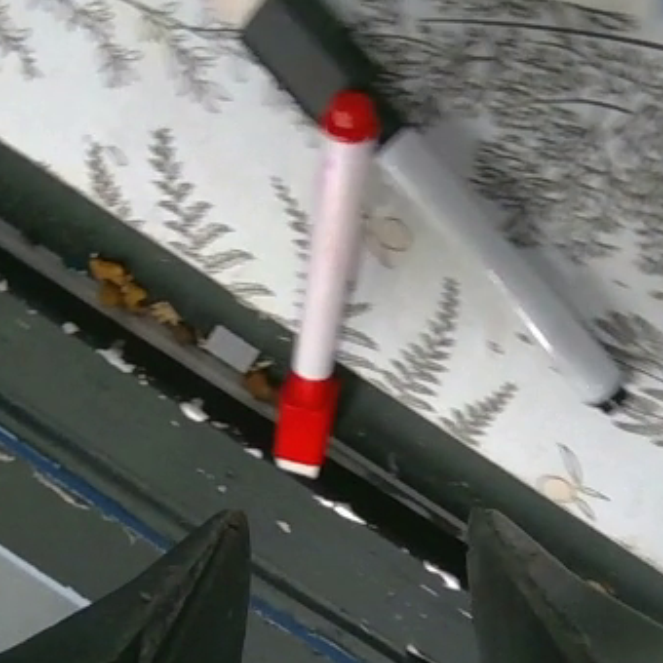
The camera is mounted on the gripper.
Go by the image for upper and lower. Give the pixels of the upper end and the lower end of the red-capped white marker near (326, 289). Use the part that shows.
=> (358, 92) and (296, 474)
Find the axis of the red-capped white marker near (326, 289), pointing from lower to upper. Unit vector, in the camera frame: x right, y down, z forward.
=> (0.12, -0.69, -0.71)
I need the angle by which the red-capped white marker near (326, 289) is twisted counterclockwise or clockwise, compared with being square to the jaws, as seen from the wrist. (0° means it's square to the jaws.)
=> clockwise by 9 degrees
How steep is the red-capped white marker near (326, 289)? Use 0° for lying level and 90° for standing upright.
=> 10 degrees
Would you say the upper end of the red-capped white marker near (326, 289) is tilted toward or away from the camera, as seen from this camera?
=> toward
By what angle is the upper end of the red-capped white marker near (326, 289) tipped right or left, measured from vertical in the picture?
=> right by 9 degrees
